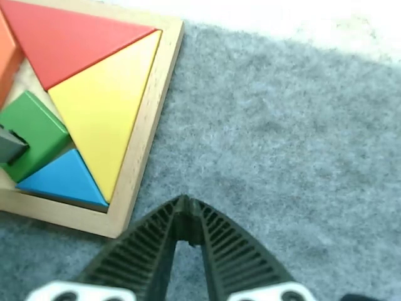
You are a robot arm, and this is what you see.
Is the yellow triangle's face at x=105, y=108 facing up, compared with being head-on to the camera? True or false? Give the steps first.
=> Normal (right, down, forward): [-0.01, -0.21, -0.98]
Result: True.
